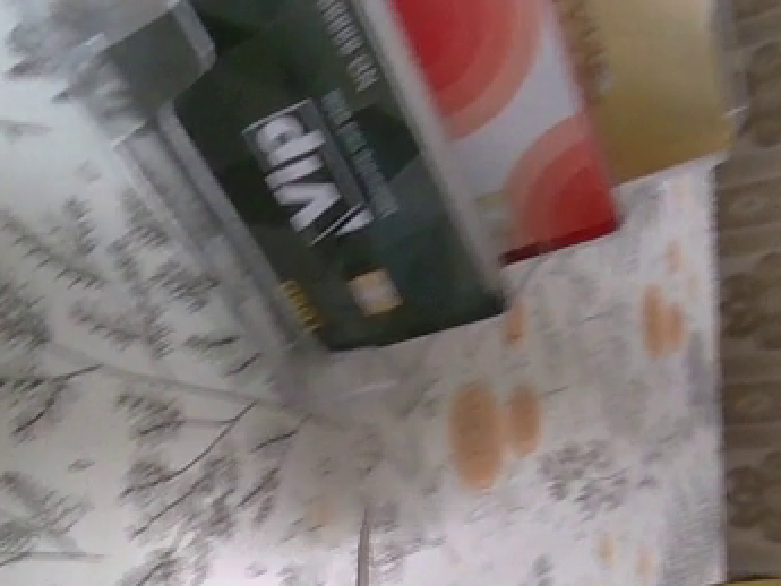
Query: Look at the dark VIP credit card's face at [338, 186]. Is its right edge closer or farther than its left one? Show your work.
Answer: Normal (right, down, forward): [-0.15, 0.59, -0.79]
Result: Closer.
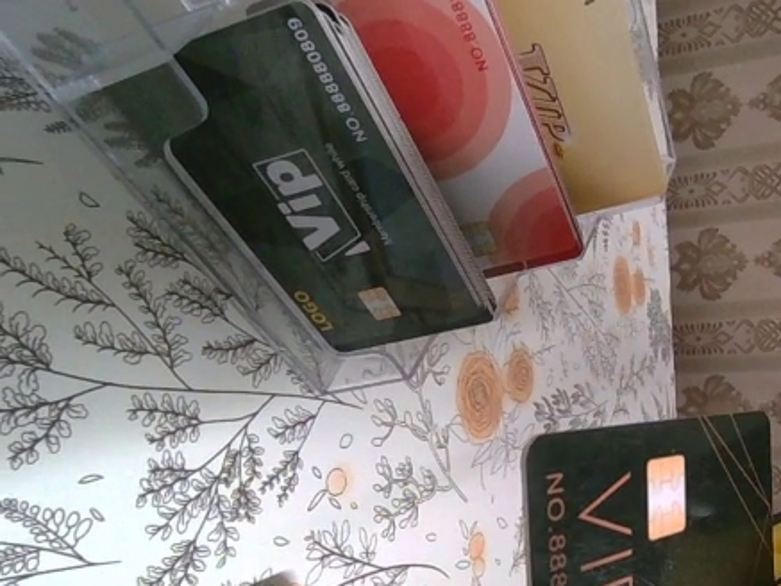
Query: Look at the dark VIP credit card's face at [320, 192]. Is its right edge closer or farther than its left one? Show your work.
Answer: Normal (right, down, forward): [-0.20, 0.66, -0.72]
Result: Closer.
